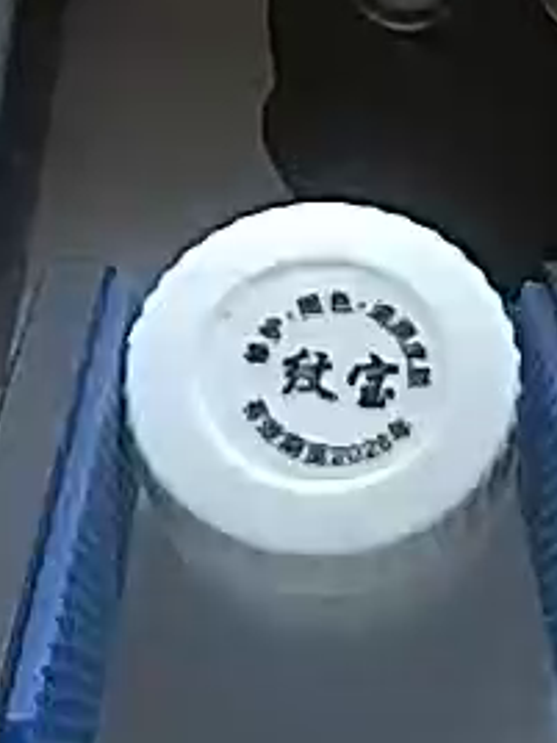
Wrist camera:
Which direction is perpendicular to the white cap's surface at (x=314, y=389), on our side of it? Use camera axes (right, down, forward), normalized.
[-0.10, -0.30, -0.95]

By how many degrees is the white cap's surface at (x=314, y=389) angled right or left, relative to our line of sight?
left by 5°

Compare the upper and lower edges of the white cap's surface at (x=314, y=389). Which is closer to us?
lower

